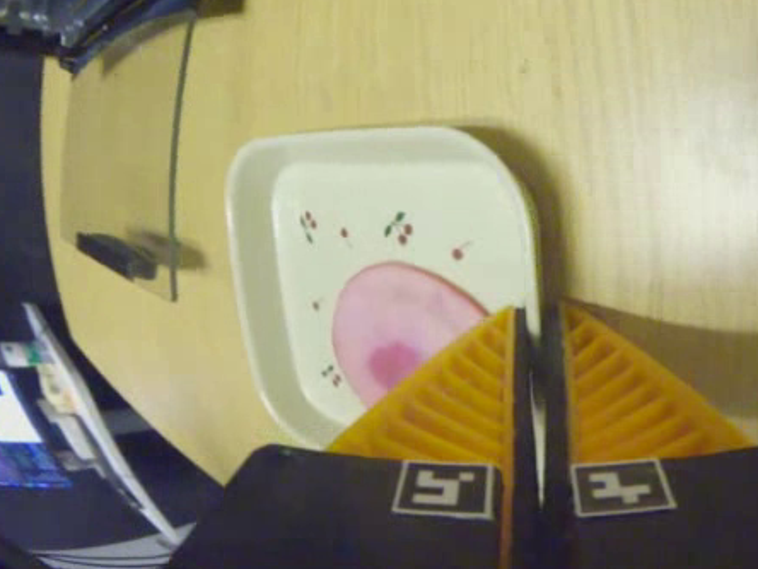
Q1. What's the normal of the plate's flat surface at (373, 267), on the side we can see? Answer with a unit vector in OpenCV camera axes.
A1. [-0.71, 0.20, -0.67]

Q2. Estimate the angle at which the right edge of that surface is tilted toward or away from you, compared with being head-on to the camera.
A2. 47° toward

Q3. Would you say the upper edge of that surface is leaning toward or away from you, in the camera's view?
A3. toward

